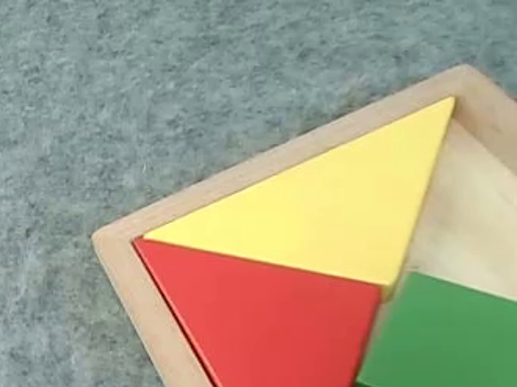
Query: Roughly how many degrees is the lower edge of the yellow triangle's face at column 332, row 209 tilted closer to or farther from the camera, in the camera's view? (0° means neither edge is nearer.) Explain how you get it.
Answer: Normal (right, down, forward): x=-0.02, y=-0.67, z=-0.74
Result: 41 degrees closer
